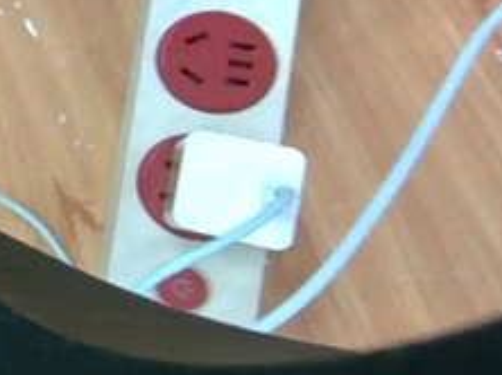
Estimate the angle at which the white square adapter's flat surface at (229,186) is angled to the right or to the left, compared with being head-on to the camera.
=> 8° right.
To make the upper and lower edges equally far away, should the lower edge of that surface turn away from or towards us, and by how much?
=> Turn it 2° away from us.
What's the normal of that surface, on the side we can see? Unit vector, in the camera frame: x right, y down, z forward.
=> [0.15, -0.04, -0.99]
